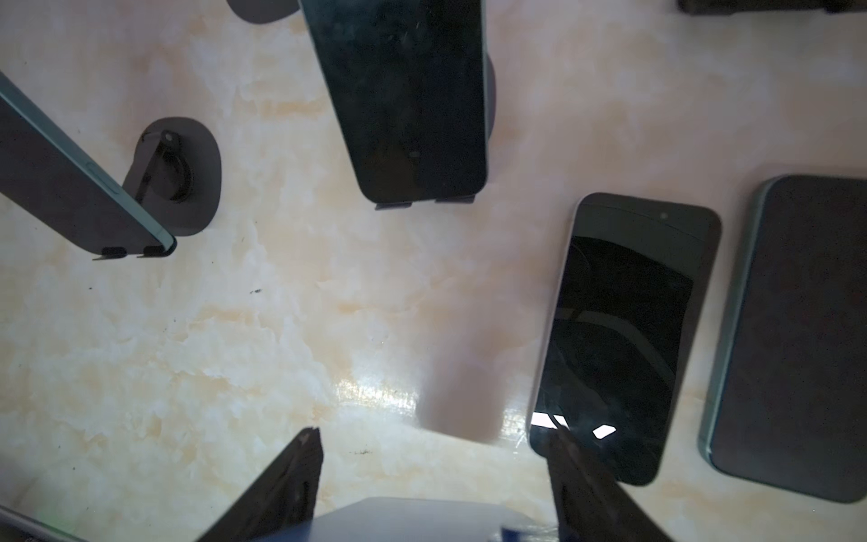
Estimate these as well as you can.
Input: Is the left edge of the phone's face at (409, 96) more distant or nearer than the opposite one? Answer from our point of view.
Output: More distant.
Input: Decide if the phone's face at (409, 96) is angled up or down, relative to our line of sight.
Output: Down.
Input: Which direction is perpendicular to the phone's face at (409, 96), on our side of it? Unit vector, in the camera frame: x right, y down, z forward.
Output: [-0.09, 0.68, -0.73]
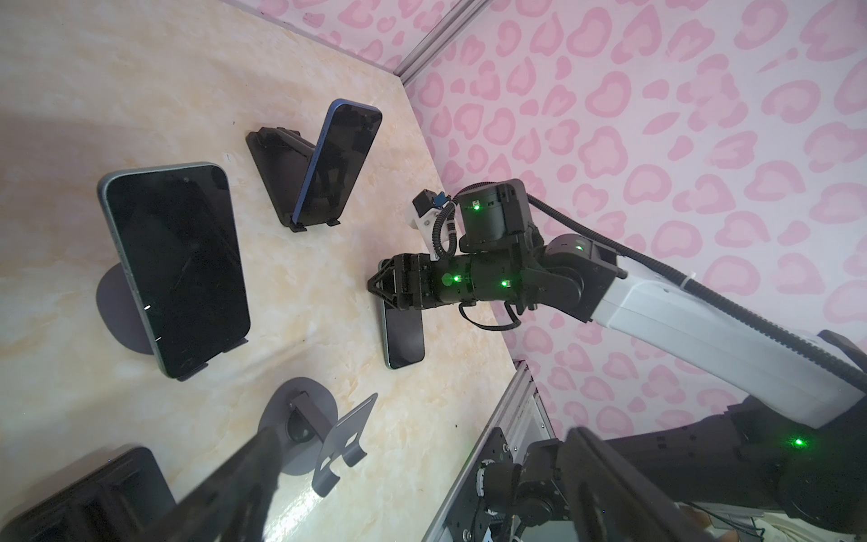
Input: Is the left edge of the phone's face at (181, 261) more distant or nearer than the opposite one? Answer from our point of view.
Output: Nearer.
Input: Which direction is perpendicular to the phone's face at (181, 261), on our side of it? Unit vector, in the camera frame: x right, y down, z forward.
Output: [0.90, 0.31, -0.32]
